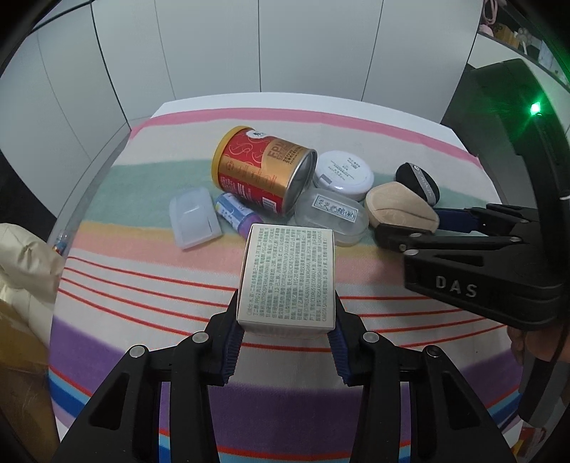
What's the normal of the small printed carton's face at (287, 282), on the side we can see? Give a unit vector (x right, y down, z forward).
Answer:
(0.03, -0.52, -0.86)
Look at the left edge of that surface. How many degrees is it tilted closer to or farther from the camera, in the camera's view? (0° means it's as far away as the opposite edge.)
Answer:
closer to the camera by 2 degrees
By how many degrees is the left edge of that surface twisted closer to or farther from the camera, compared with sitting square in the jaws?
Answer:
0 degrees
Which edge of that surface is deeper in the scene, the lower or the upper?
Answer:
the upper edge
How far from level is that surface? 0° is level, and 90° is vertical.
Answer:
1 degree
